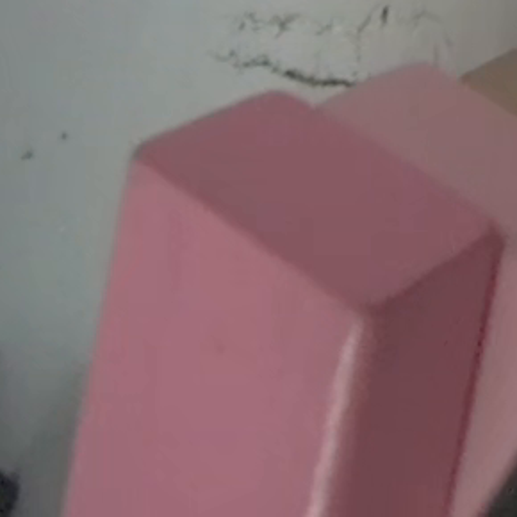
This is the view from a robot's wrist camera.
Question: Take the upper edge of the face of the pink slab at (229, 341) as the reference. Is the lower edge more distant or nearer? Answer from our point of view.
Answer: More distant

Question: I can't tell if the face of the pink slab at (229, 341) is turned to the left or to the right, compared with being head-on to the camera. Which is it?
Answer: To the left

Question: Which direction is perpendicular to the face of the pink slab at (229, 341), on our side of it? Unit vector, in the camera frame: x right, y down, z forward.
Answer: [-0.76, 0.30, -0.58]

